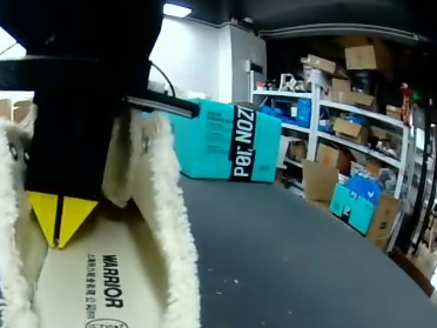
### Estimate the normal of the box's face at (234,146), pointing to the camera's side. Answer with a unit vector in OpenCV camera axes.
x=0.56, y=0.21, z=-0.80

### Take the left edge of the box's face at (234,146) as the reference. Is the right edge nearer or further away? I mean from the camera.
Further away

